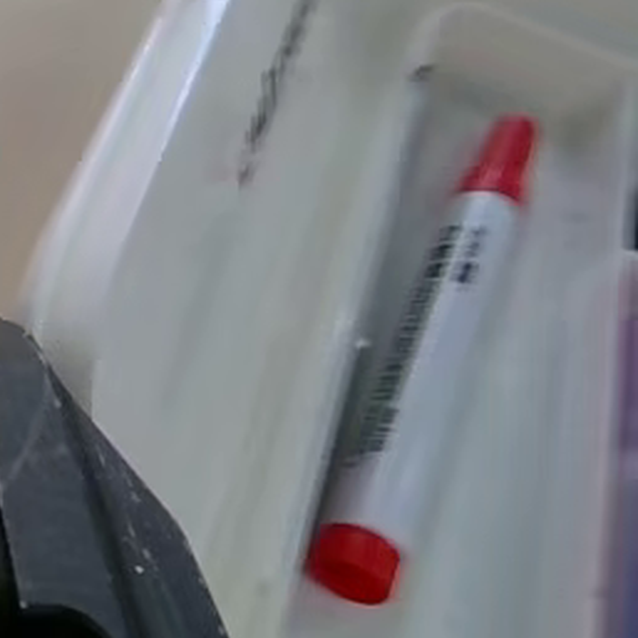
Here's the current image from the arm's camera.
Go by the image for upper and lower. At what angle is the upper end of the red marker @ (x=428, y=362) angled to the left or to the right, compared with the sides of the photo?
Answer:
Right by 20°
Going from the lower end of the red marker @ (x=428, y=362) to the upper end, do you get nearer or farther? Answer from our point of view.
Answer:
Farther
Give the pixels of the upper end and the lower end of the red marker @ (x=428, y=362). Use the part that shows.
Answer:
(x=516, y=116) and (x=342, y=596)
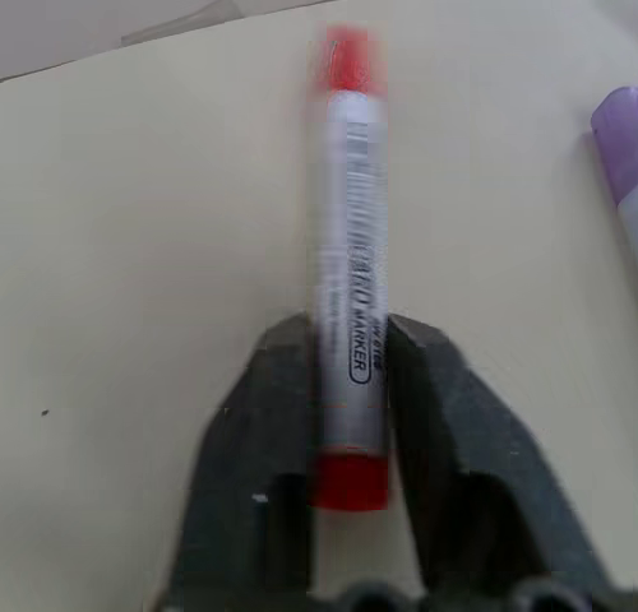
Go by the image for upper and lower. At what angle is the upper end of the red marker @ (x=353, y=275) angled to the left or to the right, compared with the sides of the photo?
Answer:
0°
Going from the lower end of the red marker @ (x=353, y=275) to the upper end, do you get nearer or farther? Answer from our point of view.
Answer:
Farther
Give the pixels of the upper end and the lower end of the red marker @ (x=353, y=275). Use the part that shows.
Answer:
(x=353, y=26) and (x=351, y=510)
